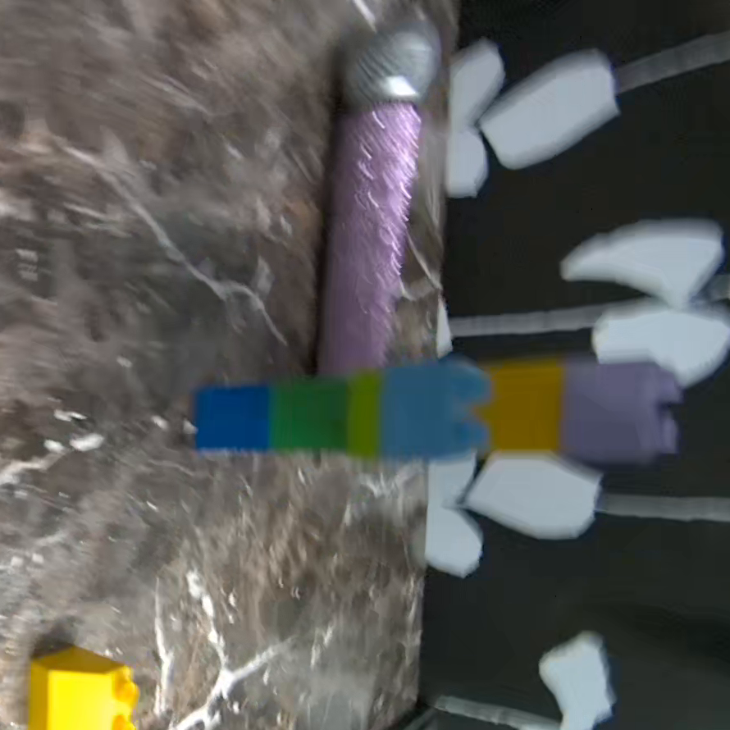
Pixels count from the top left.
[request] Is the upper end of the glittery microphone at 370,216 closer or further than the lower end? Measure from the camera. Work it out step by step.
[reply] Ends: upper 390,29; lower 353,374
Axis, lower to upper (right, down, forward): (0.05, -0.98, 0.17)
Result: Further
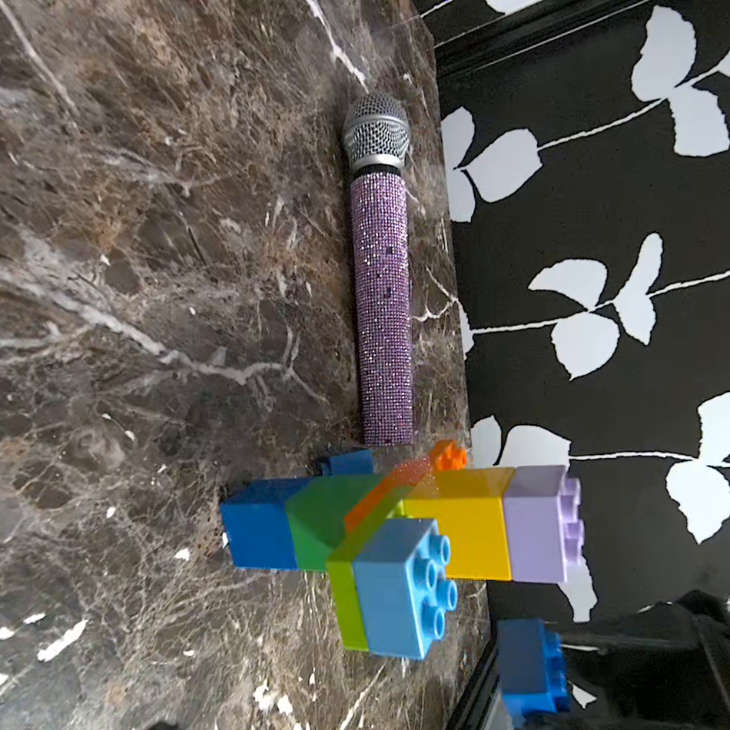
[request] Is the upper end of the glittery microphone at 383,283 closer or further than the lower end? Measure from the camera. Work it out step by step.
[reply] Ends: upper 376,92; lower 389,444
Axis, lower to upper (right, down, forward): (-0.04, -0.99, 0.11)
Result: Further
